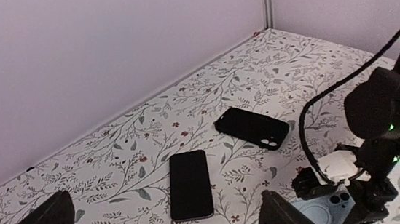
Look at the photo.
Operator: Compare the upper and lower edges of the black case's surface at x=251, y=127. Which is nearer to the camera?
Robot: The lower edge
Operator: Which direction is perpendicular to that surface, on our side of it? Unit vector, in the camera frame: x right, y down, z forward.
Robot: (-0.13, -0.75, -0.64)
